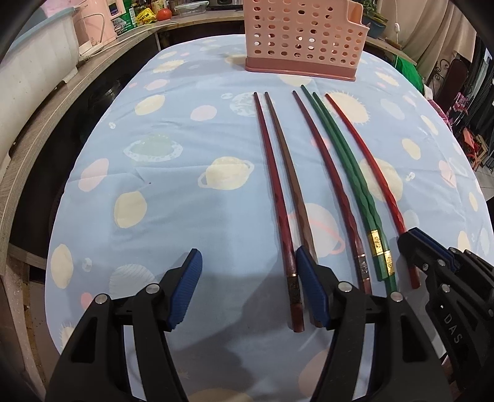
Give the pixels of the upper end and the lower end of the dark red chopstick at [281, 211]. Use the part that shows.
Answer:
[254, 92] and [298, 332]
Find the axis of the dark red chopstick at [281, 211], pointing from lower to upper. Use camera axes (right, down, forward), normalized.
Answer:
(-0.10, -0.89, 0.45)
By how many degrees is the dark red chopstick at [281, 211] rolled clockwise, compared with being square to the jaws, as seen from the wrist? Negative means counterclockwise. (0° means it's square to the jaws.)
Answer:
-8
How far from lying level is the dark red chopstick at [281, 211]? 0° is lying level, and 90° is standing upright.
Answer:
0°
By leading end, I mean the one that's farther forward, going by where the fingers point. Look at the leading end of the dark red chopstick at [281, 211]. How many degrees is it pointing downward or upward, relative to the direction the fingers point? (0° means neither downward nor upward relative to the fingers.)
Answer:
up by 48°
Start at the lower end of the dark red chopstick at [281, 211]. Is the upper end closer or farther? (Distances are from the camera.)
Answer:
farther
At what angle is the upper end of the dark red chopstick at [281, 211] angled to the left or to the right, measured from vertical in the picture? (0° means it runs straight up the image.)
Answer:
left by 10°
